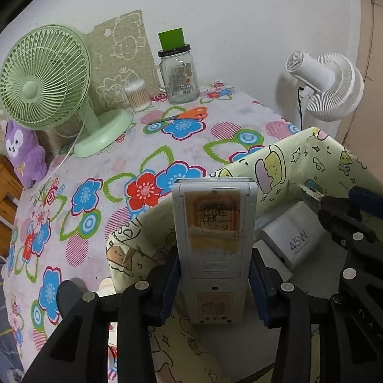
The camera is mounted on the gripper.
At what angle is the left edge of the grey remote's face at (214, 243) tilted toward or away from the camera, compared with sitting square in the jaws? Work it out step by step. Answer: Normal (right, down, forward): x=-0.12, y=0.28, z=-0.95
Line between the fingertips: x=0.99, y=0.00, z=-0.11
Result: 1° away
